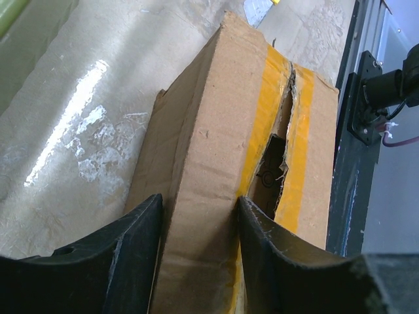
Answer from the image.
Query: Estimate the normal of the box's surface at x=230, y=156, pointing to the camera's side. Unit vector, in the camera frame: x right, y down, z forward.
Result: x=0.51, y=-0.15, z=-0.85
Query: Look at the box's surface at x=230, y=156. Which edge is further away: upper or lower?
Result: the upper edge
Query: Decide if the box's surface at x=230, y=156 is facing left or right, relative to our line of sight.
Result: right
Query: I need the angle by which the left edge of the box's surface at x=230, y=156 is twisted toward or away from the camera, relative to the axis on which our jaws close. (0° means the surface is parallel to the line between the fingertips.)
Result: toward the camera by 31°
